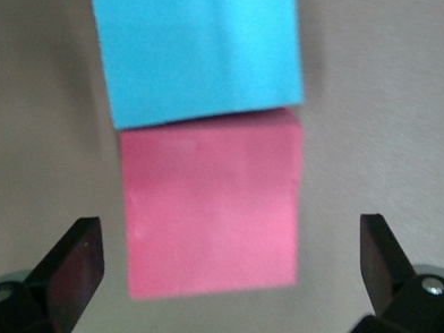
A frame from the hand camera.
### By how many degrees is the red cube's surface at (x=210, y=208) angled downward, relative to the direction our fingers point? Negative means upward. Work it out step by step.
Normal (right, down, forward): (0.06, 0.39, -0.92)
Fingers: (0.07, -0.34, 0.94)
Result: 3

